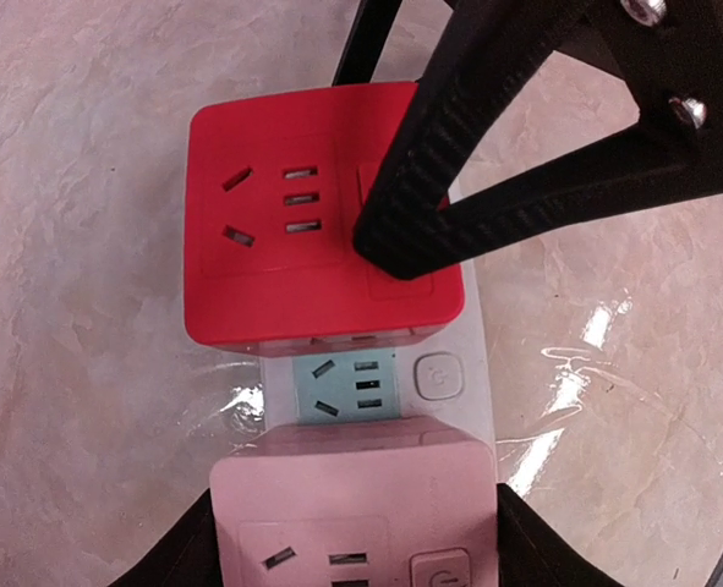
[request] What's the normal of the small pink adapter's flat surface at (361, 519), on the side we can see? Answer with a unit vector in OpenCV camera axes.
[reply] x=0.01, y=-0.21, z=-0.98
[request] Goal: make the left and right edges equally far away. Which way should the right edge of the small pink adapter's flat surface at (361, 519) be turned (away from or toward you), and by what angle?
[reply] 0 deg
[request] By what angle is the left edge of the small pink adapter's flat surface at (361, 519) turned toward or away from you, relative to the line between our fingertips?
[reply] 0 deg
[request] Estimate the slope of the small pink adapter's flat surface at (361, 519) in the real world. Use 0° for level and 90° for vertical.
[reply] 1 deg
